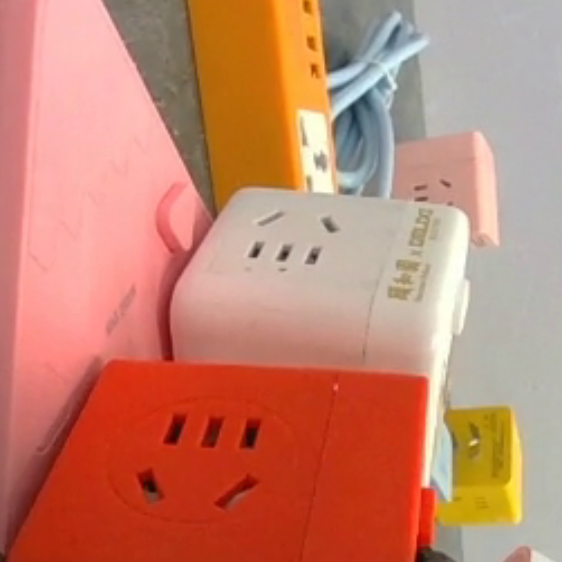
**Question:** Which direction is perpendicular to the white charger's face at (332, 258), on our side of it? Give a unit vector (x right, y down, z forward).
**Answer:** x=-0.02, y=-0.79, z=-0.62

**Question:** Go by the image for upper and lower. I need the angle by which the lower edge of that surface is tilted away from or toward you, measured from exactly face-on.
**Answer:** 53 degrees toward

